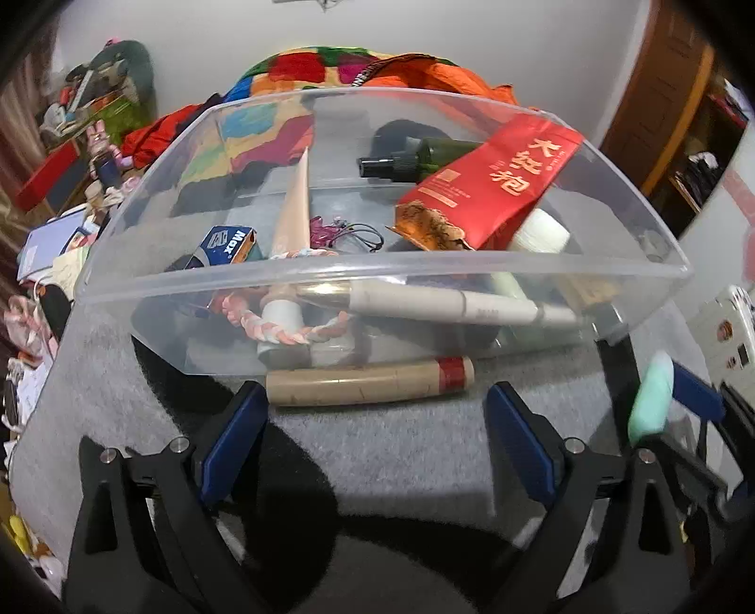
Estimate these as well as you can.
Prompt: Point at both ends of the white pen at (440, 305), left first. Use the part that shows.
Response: (296, 292) and (583, 319)

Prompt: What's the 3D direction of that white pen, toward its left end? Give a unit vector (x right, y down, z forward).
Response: (-0.95, -0.08, -0.30)

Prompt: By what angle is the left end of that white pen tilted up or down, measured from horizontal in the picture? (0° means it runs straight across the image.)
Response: 6° up.

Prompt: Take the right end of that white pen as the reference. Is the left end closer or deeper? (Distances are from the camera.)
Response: Closer.

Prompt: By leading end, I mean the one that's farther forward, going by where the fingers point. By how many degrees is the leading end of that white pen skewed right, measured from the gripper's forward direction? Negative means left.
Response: 75

